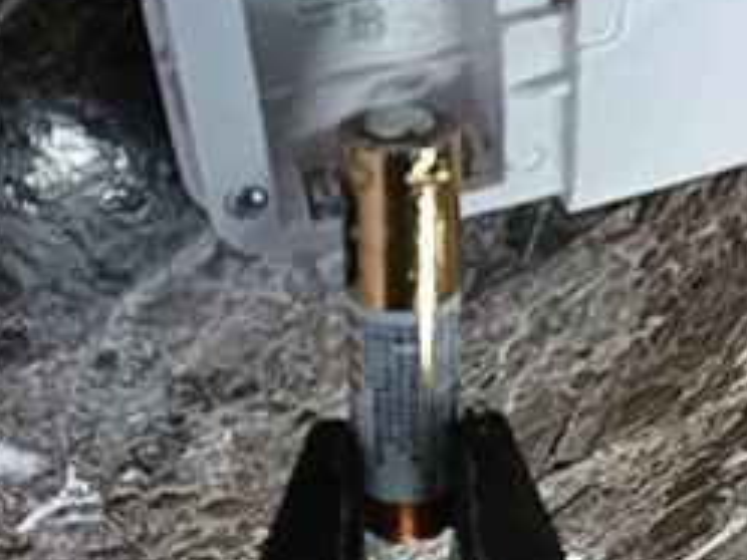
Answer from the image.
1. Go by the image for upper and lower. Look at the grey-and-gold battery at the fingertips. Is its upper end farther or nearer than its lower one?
nearer
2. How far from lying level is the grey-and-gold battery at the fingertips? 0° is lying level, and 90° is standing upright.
15 deg
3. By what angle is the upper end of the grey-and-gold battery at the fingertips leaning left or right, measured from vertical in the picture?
left by 1 deg
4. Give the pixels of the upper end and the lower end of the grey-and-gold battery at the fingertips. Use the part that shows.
(402, 106) and (408, 540)
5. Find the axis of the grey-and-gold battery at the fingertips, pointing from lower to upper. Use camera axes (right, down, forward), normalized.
[-0.02, -0.88, -0.48]
